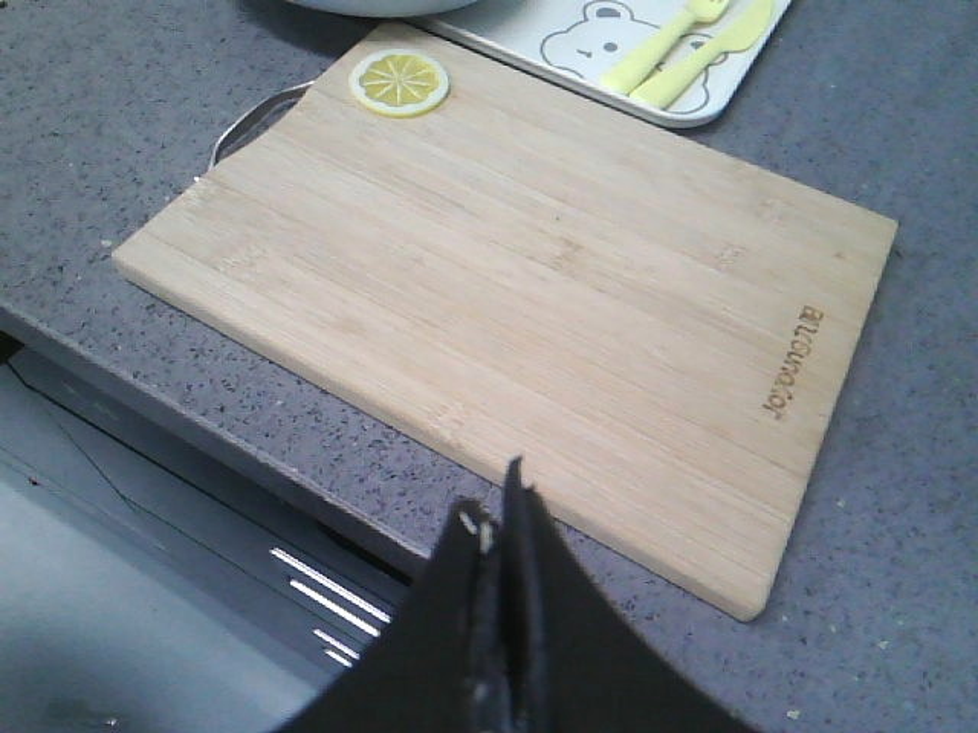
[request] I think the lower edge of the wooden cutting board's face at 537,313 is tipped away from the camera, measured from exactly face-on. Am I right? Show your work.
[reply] Normal (right, down, forward): (0.06, -0.53, -0.85)
Result: no
